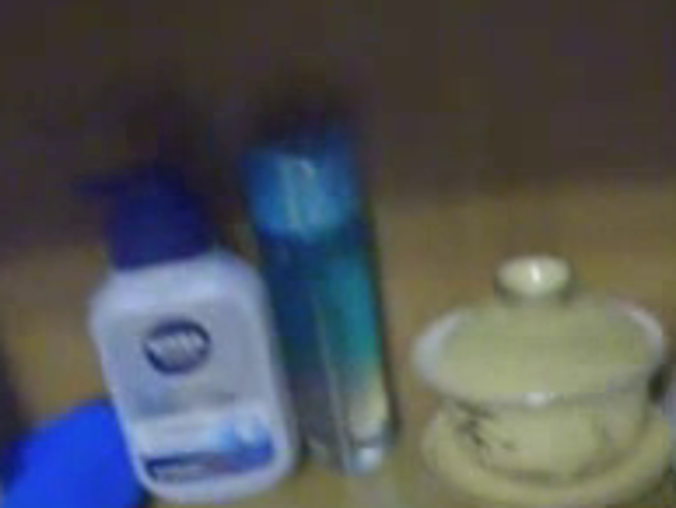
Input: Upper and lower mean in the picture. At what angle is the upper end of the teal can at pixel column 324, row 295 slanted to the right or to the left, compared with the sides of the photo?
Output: Left by 10 deg
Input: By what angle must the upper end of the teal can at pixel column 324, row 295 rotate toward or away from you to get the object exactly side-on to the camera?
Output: Turn it away from me by 28 deg
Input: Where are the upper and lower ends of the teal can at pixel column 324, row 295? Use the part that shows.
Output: column 293, row 115 and column 357, row 475
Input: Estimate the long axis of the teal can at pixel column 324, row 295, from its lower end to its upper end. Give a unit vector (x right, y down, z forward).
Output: [-0.13, -0.90, -0.42]
